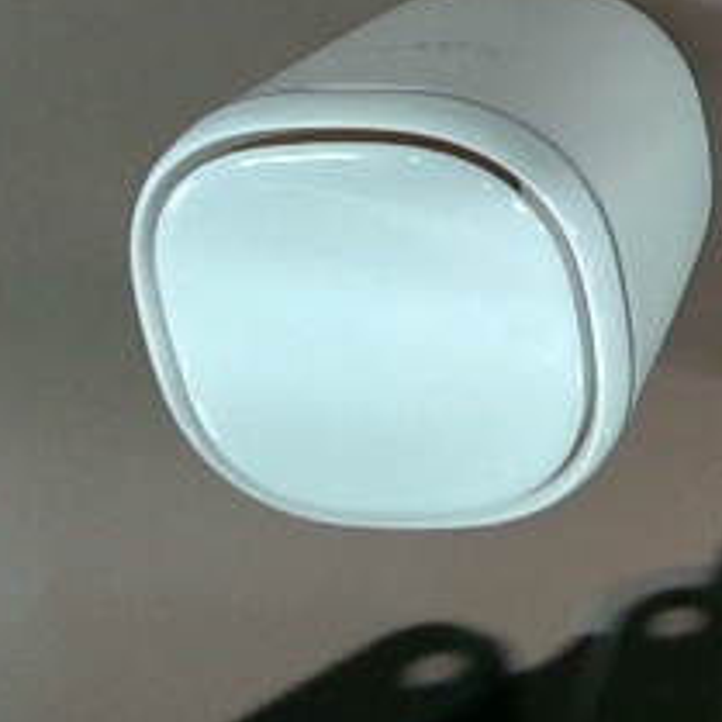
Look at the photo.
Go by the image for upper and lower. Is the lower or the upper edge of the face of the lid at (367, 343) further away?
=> lower
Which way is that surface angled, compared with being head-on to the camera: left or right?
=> left
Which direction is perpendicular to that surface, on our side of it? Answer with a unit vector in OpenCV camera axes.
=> [-0.40, 0.54, -0.74]
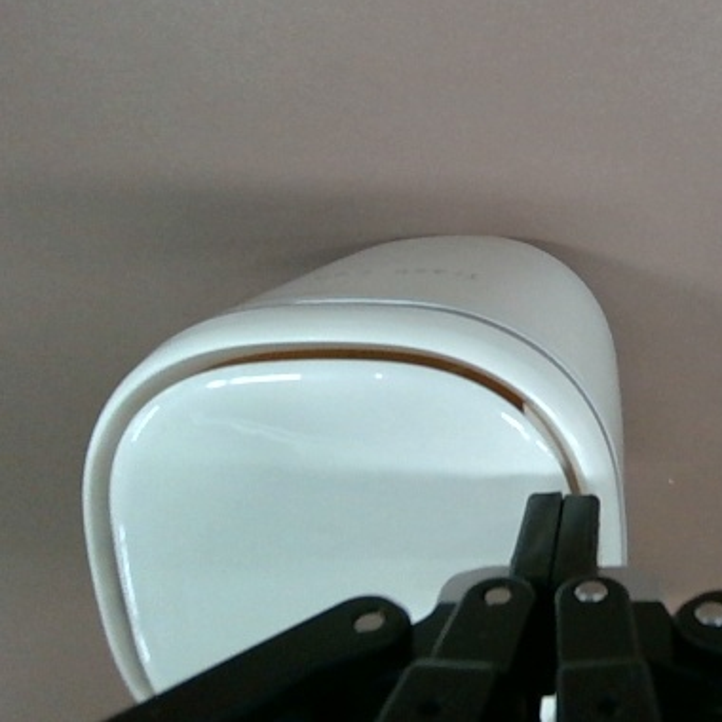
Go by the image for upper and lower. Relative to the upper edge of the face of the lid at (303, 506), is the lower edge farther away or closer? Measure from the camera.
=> farther away
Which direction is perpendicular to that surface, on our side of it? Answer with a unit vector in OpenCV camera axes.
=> [-0.34, 0.35, -0.87]
